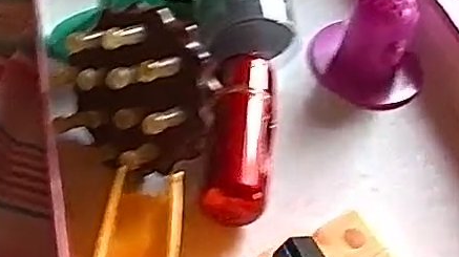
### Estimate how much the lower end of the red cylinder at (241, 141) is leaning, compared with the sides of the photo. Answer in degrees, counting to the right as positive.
-6

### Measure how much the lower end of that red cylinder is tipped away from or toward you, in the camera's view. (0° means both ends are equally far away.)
35° toward me

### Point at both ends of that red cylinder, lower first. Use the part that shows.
(232, 226) and (249, 55)

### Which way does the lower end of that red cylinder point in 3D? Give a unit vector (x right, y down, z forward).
[-0.09, 0.82, -0.57]

